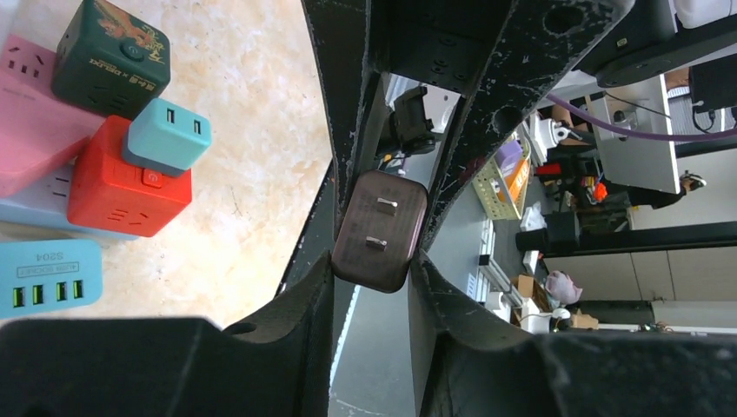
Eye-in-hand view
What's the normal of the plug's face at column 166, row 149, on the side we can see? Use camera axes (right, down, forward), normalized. x=0.24, y=0.83, z=-0.50
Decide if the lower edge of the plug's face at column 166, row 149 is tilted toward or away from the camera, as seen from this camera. Away
